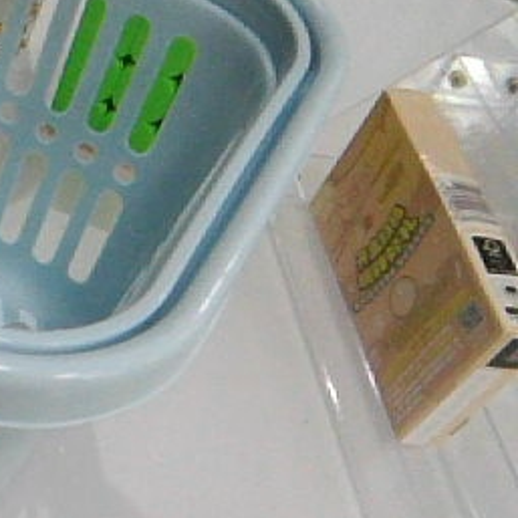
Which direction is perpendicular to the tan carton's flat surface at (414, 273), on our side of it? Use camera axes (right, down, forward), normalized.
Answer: [-0.88, -0.12, -0.47]
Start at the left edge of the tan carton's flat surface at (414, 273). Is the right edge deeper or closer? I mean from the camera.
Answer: closer
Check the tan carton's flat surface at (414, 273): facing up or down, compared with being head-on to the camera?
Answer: up
